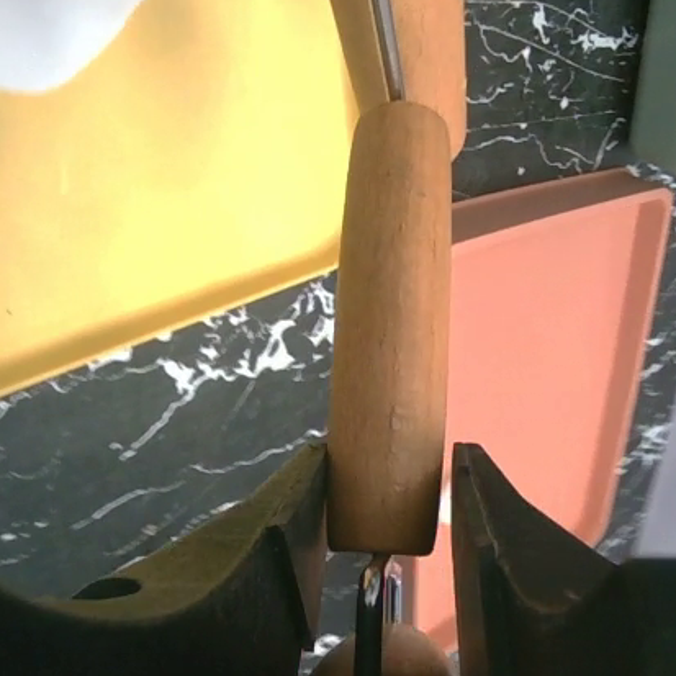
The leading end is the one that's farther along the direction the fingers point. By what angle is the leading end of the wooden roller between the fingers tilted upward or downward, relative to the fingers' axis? Up by 25 deg
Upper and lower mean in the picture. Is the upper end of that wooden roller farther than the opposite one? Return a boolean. True
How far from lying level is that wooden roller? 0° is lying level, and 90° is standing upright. 33 deg
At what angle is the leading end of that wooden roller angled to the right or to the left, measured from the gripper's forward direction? Right by 3 deg
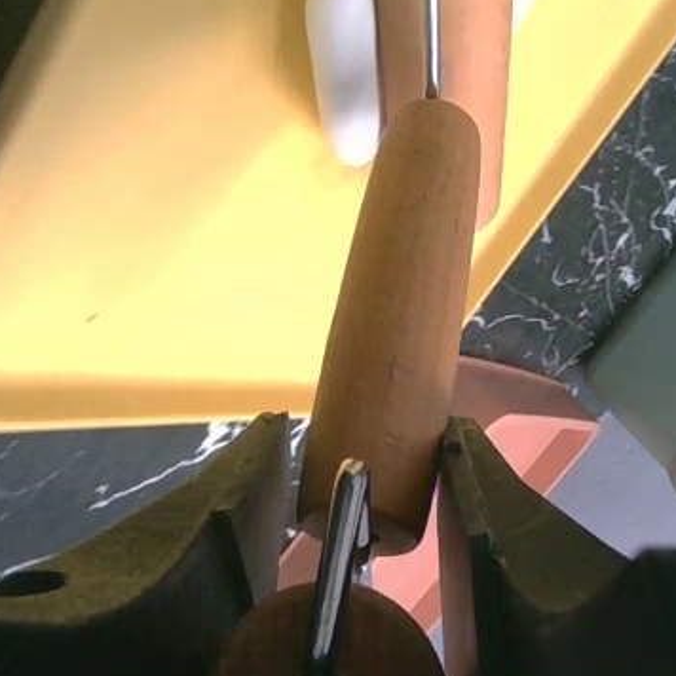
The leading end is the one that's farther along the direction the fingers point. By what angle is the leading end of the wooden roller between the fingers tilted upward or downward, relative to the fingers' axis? Up by 10 deg
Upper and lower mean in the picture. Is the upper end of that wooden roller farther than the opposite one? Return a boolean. True
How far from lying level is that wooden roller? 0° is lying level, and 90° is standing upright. 41 deg
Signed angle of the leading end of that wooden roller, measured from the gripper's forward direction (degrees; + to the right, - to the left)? 10
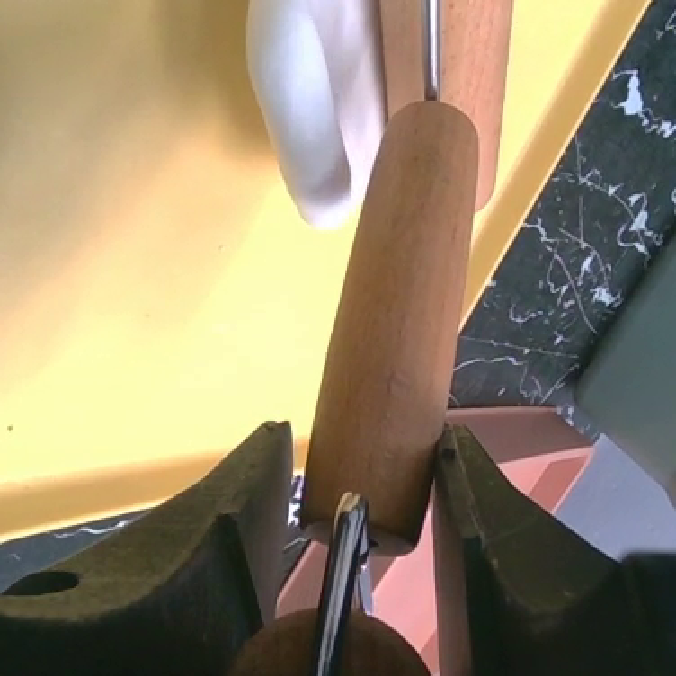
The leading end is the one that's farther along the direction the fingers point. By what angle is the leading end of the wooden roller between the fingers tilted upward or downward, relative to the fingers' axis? Up by 19 deg
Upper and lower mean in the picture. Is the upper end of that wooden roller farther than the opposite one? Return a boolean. True
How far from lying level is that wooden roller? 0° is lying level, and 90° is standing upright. 33 deg
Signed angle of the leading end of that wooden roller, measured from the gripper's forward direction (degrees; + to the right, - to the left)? 12
